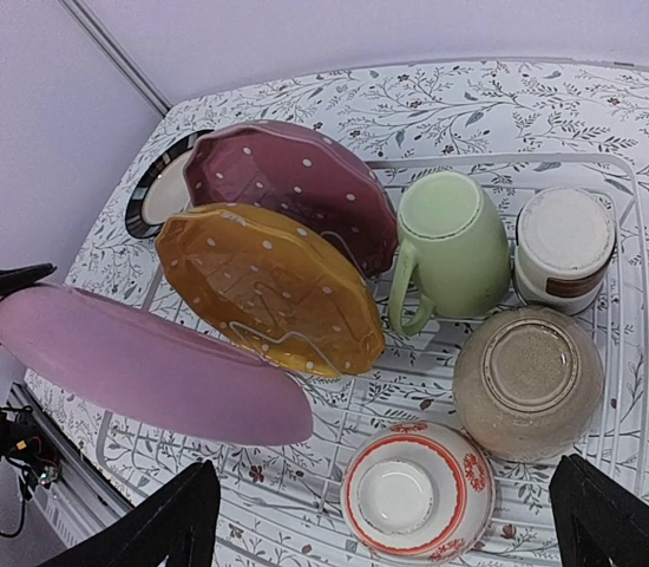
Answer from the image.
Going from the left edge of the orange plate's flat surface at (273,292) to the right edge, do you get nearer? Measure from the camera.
yes

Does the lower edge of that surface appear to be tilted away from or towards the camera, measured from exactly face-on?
away from the camera

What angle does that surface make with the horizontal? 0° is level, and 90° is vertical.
71°

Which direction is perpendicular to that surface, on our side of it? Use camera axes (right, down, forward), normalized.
[-0.39, 0.71, -0.59]

